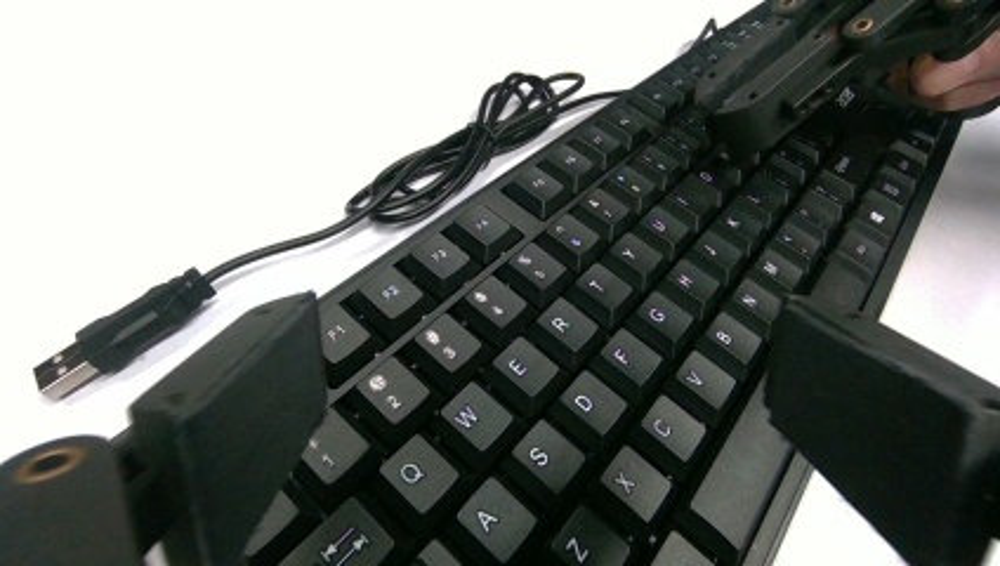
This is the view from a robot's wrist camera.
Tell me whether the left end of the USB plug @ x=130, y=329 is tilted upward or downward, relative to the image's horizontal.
Down

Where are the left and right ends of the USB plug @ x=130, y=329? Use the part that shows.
x=40, y=390 and x=205, y=278

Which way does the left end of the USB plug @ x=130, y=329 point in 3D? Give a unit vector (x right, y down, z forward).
[-0.65, 0.62, -0.44]

